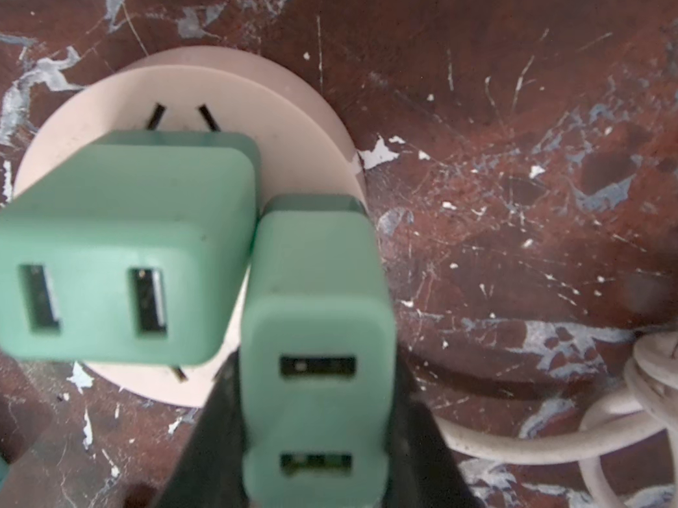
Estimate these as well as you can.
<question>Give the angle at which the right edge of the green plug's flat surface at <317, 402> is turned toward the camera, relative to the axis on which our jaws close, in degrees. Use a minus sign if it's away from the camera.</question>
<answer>0</answer>
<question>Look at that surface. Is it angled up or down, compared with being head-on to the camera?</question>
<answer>Down</answer>
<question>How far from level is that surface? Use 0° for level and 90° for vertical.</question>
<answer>5°</answer>
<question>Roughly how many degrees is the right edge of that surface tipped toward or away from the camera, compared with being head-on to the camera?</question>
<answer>Away by 1°</answer>
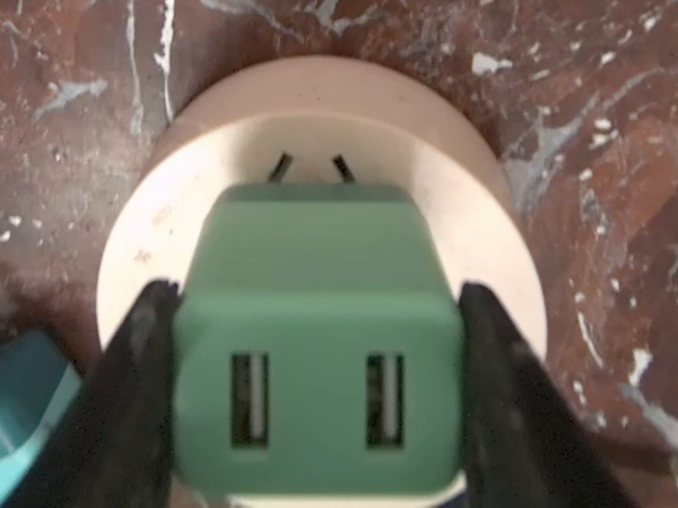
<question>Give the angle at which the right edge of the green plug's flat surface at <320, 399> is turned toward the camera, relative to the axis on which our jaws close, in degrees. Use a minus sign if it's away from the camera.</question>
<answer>0</answer>
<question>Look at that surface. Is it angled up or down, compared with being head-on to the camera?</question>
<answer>Down</answer>
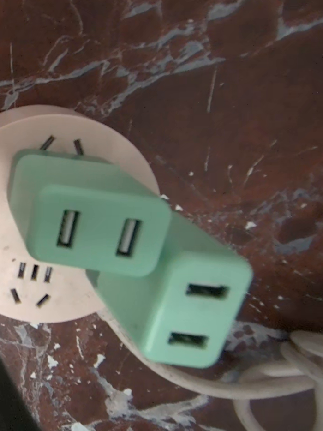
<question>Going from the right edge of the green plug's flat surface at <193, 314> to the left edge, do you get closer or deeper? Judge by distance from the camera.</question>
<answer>Closer</answer>
